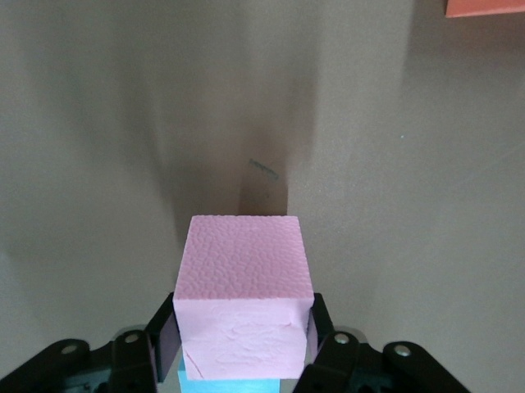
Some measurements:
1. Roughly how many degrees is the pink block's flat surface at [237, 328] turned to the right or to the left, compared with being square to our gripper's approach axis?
to the right by 2°
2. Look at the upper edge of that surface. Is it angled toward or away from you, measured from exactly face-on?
toward me
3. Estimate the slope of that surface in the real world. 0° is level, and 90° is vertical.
3°
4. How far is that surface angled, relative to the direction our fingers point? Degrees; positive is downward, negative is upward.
21
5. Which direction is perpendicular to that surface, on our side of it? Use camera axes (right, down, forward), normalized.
[0.04, 0.42, -0.91]
